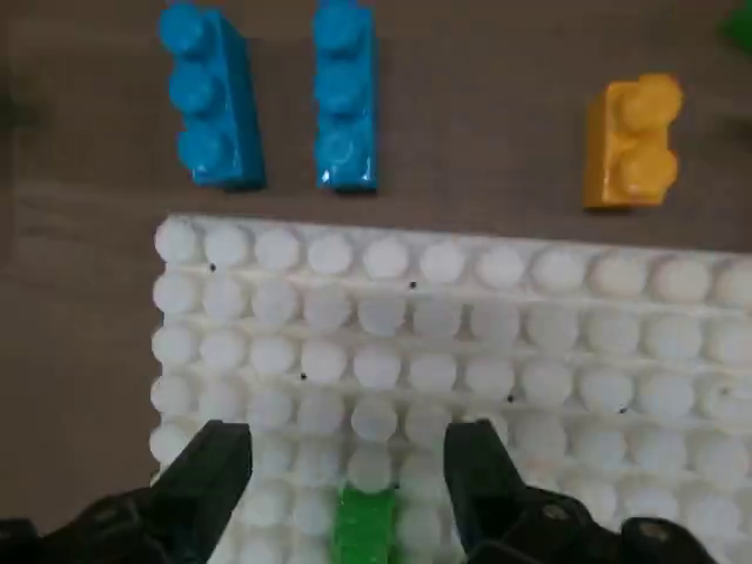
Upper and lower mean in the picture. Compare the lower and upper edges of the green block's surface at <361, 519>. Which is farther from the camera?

Upper

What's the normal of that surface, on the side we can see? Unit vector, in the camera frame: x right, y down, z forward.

x=0.02, y=-0.95, z=-0.30

